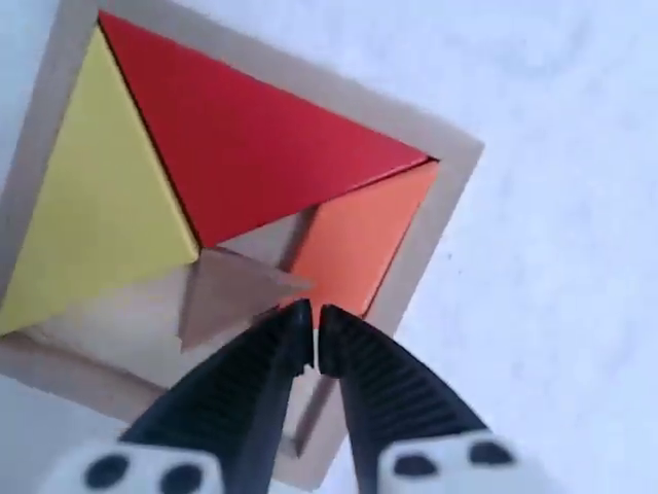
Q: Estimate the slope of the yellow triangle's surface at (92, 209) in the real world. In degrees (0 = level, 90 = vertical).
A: 2°
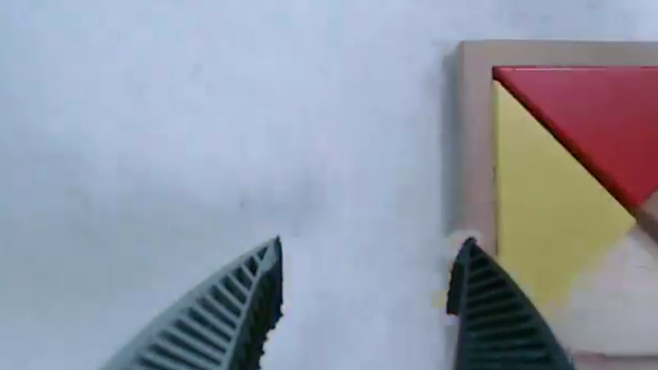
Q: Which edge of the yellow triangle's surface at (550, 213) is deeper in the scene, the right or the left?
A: Right
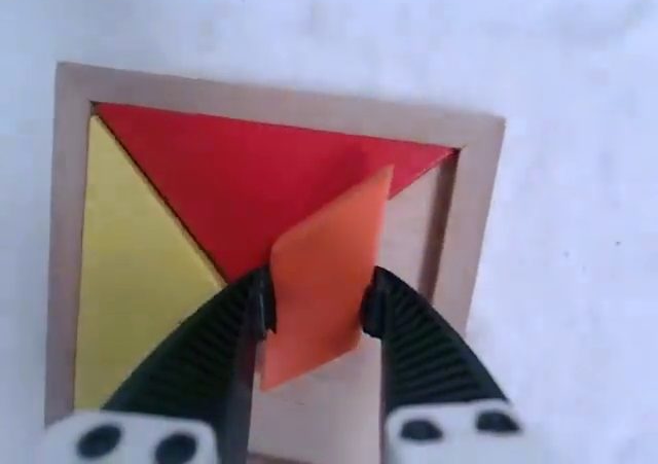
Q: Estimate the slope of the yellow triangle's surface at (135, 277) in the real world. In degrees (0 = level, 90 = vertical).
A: 4°
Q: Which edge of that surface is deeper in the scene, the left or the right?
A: Left
